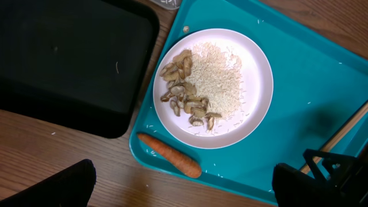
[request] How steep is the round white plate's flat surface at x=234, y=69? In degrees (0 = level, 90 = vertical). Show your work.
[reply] Normal (right, down, forward): x=0.11, y=0.27, z=-0.96
Up: x=0.11, y=0.27, z=-0.96
Result: 0°
